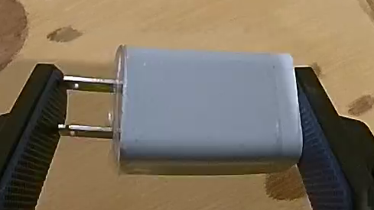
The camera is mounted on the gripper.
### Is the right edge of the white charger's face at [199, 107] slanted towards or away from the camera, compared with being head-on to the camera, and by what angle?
7° away from the camera

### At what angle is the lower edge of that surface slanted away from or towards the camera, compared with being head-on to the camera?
20° towards the camera

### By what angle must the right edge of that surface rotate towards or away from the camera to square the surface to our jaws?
Turn it 3° towards the camera

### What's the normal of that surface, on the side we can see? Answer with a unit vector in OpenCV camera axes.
x=0.10, y=-0.35, z=-0.93

